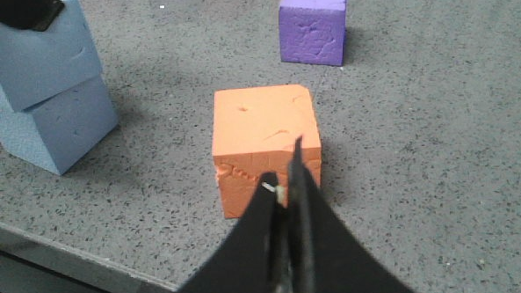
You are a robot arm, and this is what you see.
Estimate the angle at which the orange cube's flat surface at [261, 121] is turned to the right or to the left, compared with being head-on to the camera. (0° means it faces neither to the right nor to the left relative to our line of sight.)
to the left by 4°
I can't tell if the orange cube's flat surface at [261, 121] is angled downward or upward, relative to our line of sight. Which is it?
upward
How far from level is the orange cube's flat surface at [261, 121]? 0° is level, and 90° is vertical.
1°
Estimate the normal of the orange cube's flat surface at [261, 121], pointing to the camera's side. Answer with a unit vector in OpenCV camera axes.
[-0.05, -0.69, -0.72]
